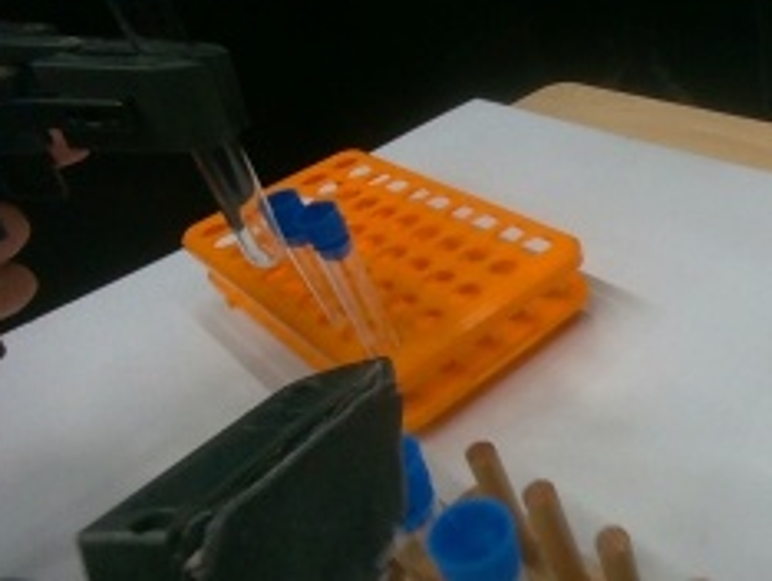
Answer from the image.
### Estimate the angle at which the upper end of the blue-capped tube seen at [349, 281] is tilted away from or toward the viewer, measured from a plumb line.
10° toward the viewer

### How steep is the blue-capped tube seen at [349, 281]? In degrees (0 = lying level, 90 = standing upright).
79°

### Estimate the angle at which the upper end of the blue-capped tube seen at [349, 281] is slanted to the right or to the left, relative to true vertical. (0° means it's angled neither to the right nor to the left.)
2° to the right

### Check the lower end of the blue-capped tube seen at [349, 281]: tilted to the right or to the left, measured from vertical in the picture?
to the right

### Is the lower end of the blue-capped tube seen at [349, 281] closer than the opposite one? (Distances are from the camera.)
no

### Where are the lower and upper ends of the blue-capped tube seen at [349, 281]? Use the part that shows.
[385, 355] and [312, 202]

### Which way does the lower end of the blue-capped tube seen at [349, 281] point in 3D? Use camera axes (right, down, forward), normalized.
[0.28, 0.71, 0.64]

